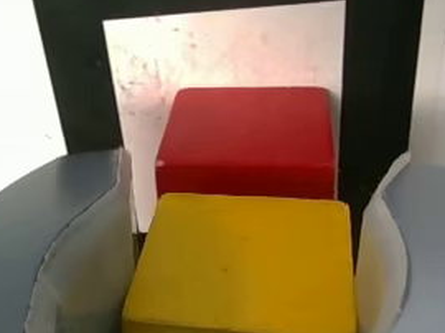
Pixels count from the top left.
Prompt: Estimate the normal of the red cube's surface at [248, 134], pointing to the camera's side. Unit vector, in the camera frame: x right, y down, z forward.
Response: x=-0.03, y=-0.84, z=-0.54

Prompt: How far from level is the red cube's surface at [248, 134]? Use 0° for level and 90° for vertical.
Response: 89°.

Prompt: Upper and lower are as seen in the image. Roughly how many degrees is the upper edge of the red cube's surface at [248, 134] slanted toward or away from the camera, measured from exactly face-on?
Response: Away from the camera by 60°.

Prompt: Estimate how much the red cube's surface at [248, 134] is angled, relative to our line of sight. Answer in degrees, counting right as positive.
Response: -1

